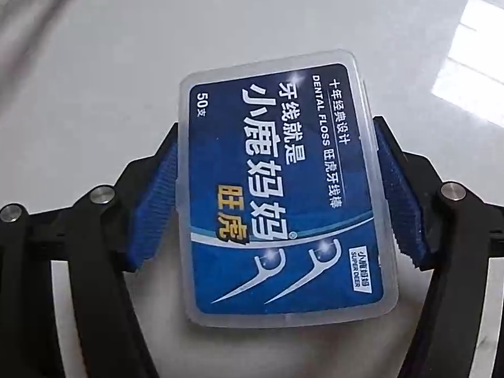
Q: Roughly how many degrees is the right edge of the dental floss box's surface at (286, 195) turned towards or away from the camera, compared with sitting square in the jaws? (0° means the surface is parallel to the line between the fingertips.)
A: Towards by 11 deg.
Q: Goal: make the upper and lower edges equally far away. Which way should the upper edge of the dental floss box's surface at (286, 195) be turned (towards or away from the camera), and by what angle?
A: Turn it towards the camera by 7 deg.
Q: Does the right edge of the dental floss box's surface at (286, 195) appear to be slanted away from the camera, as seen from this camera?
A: Nope.
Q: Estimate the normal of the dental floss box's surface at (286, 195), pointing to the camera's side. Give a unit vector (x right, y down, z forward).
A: [-0.25, -0.14, -0.96]
